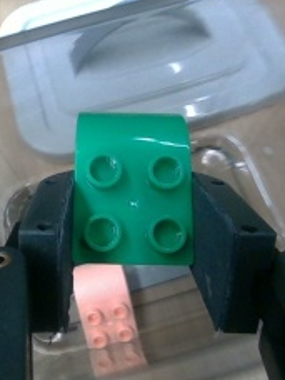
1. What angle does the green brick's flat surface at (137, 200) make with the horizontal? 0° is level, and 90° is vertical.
16°.
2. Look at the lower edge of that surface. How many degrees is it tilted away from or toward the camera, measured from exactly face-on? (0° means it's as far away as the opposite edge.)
2° toward.
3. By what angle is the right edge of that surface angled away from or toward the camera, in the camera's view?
6° away.
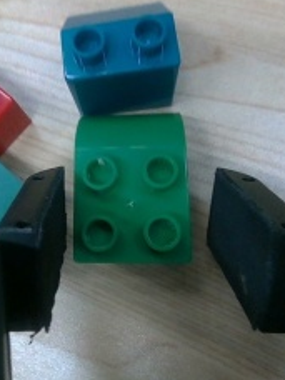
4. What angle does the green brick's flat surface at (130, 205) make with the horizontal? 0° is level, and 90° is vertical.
8°.
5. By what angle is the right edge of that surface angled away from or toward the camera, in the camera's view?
4° toward.
